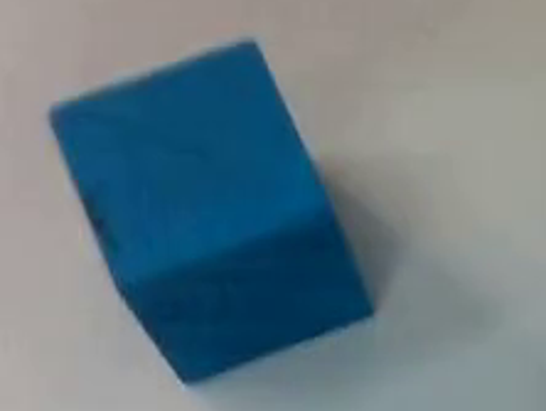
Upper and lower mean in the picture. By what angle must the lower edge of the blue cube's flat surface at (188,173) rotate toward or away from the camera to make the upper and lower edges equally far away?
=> turn it 35° away from the camera
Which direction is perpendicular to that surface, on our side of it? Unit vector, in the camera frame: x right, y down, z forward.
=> [-0.23, -0.54, -0.81]
